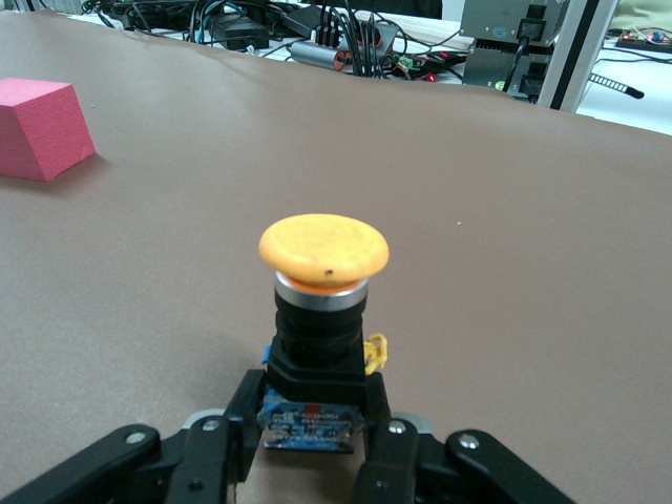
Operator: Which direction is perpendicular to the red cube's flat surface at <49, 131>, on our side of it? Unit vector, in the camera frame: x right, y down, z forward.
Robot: x=0.98, y=0.17, z=-0.13
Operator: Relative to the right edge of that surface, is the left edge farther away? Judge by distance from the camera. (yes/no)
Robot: No
